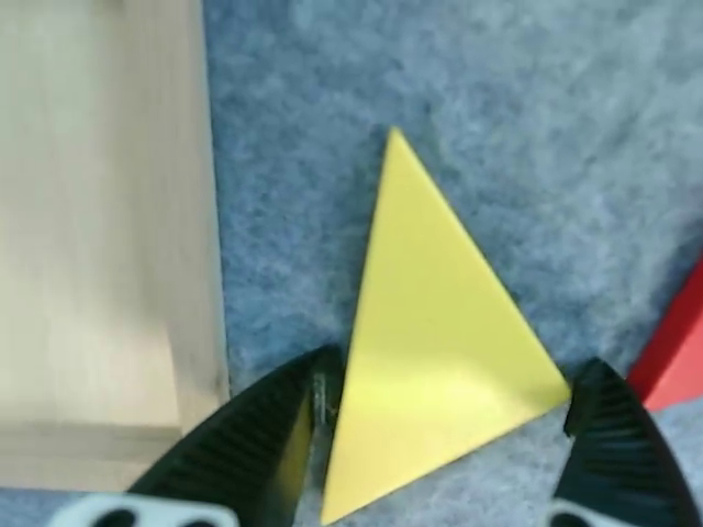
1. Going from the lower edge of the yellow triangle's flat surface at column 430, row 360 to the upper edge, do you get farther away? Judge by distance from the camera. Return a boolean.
False
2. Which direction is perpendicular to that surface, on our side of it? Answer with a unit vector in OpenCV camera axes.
x=-0.04, y=0.34, z=-0.94
